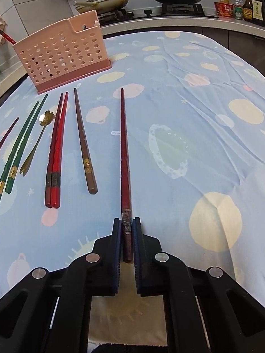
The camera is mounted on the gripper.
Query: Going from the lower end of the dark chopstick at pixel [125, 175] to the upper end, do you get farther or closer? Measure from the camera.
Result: Farther
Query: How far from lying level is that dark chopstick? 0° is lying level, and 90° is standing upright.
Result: 3°
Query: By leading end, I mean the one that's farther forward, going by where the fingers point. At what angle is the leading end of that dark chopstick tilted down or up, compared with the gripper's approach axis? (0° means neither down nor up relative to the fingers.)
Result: Up by 40°
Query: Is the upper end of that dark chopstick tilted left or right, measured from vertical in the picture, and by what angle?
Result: Left by 2°
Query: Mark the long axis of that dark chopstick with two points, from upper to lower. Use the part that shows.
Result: [122, 88] and [128, 263]
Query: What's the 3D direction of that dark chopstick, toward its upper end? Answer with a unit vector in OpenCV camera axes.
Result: [-0.05, -0.80, 0.60]
